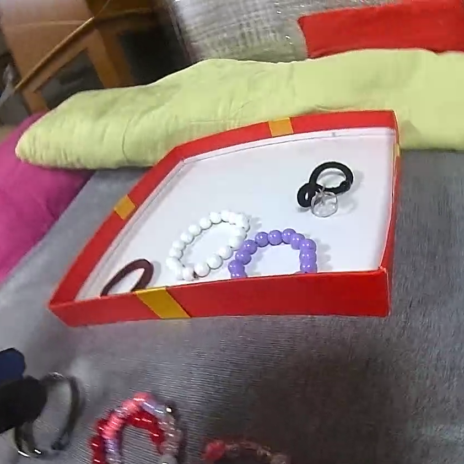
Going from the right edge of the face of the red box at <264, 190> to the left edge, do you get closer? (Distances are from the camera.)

No

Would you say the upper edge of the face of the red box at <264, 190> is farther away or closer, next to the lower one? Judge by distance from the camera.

Farther away

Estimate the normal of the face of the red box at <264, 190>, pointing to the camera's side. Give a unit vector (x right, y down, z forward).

[-0.37, -0.78, -0.49]

